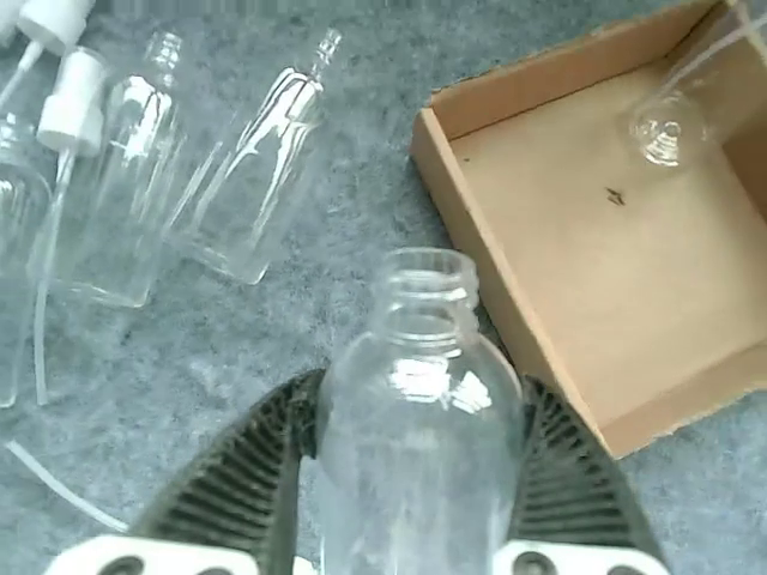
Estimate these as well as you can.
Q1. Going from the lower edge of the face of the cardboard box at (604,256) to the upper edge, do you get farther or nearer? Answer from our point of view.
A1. farther

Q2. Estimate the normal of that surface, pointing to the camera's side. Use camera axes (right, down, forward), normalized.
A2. (0.07, -0.21, -0.98)

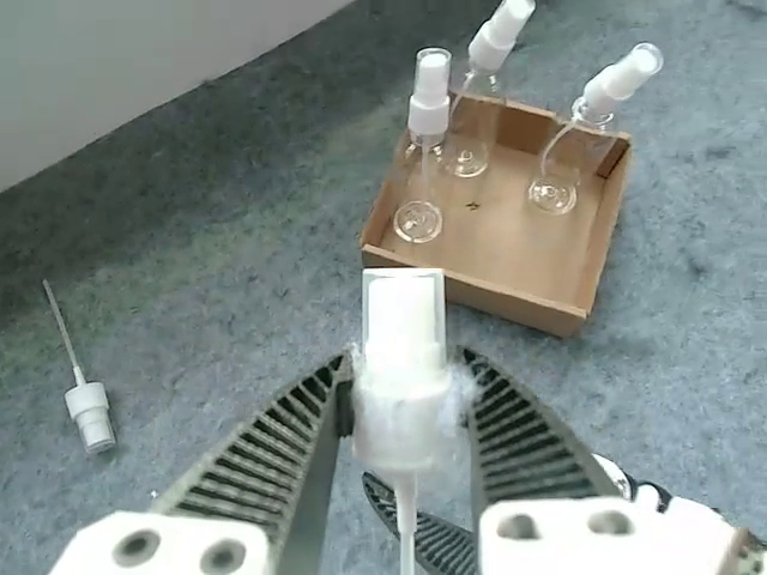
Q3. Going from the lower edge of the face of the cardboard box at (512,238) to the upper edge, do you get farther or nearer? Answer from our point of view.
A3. farther

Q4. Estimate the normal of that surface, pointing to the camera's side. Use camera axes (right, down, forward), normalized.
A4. (-0.01, -0.41, -0.91)

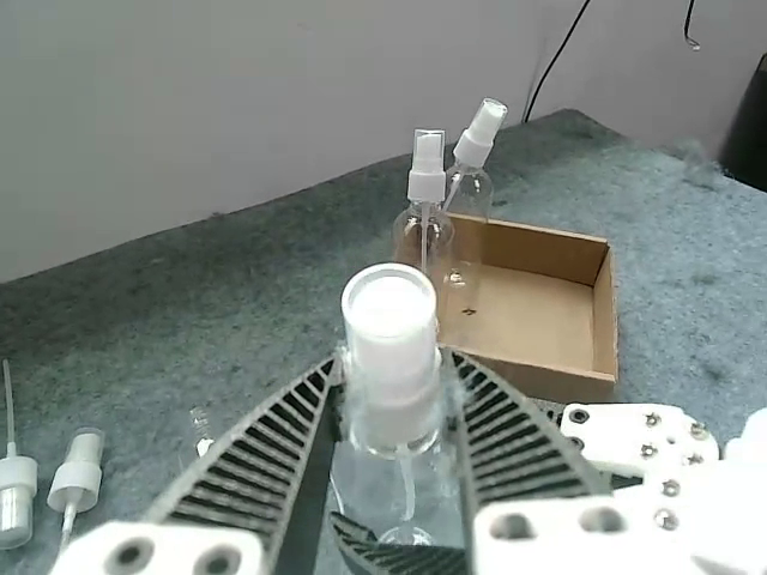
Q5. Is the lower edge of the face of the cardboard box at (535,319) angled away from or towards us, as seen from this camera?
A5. towards

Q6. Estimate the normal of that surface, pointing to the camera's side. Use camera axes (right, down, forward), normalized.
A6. (0.01, -0.76, -0.64)

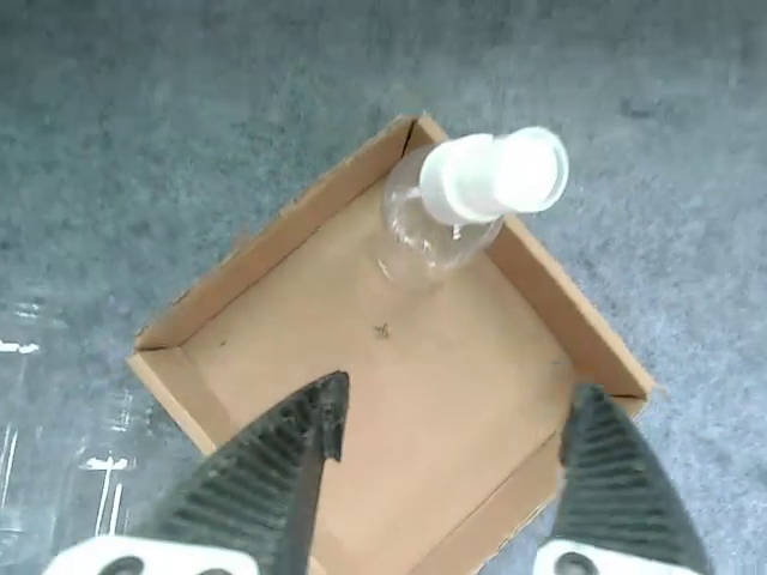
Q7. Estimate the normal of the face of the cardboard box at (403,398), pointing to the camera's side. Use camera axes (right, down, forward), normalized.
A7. (0.05, -0.09, -0.99)

